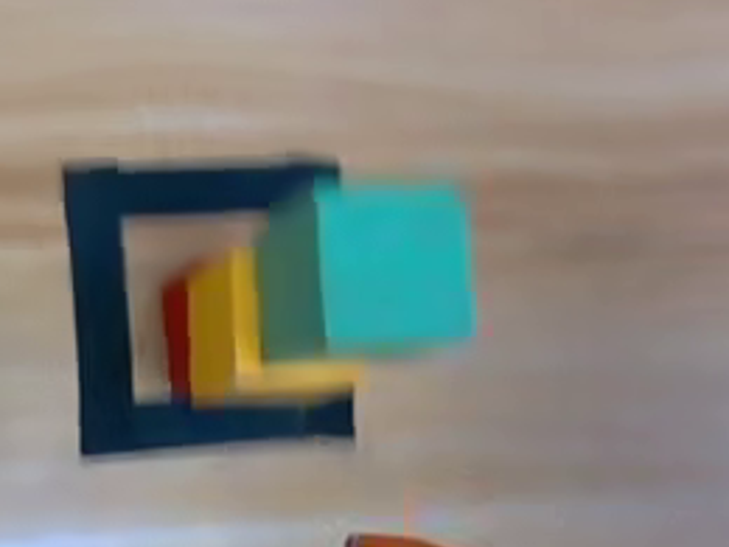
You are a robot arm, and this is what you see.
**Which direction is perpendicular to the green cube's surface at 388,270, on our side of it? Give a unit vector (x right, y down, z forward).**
(0.37, -0.15, -0.92)

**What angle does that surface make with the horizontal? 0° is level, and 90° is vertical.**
7°

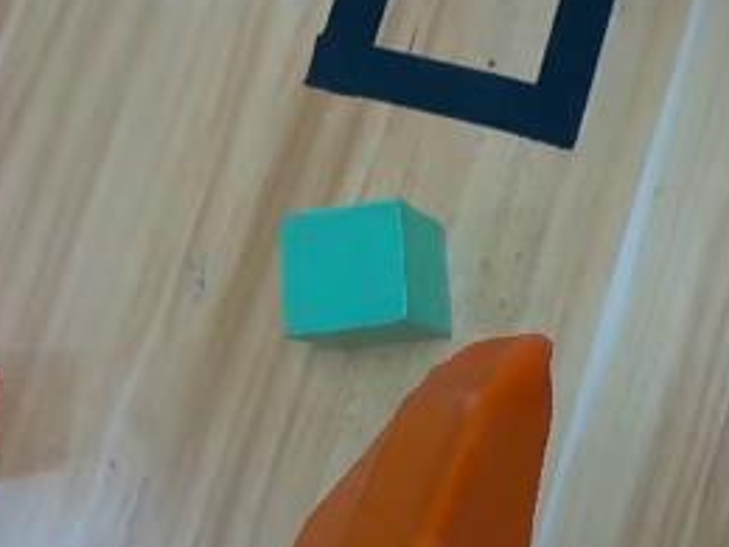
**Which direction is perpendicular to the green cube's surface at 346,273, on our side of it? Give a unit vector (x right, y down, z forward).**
(-0.40, -0.16, -0.90)

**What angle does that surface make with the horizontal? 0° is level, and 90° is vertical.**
1°

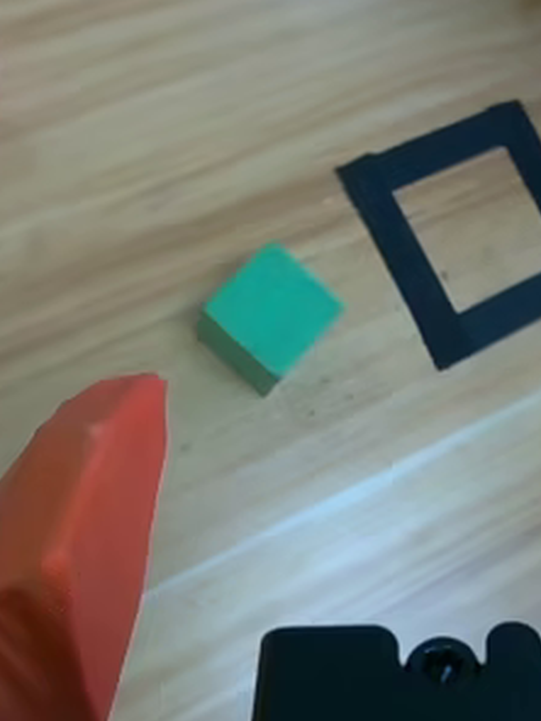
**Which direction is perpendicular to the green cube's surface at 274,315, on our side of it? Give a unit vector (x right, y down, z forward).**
(0.13, -0.22, -0.97)

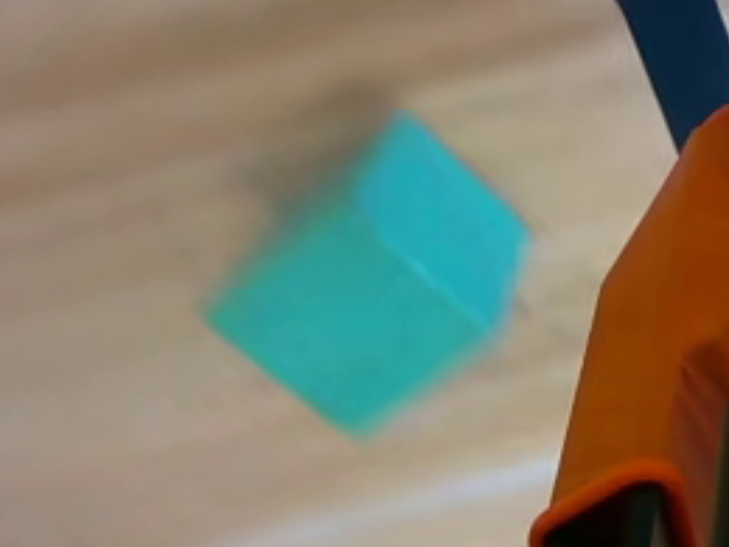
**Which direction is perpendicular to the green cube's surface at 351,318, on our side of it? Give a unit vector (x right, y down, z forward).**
(-0.26, 0.53, -0.81)

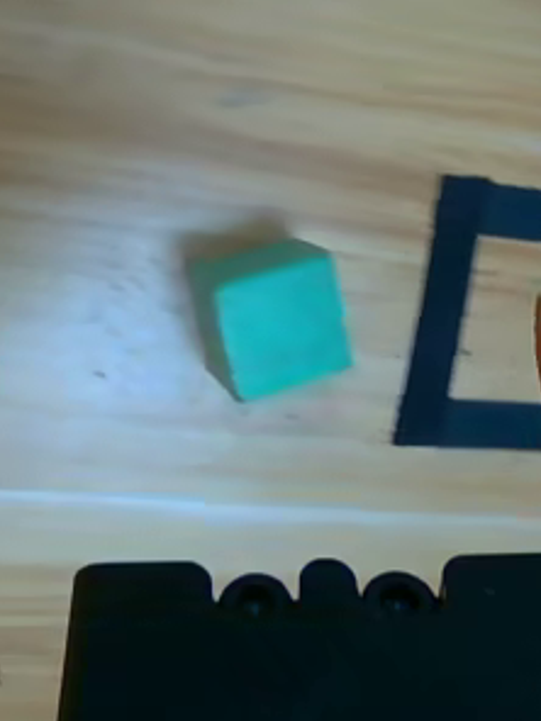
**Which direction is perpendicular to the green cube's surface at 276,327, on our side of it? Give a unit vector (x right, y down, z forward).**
(0.29, 0.25, -0.92)

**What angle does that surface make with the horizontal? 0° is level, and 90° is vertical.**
0°

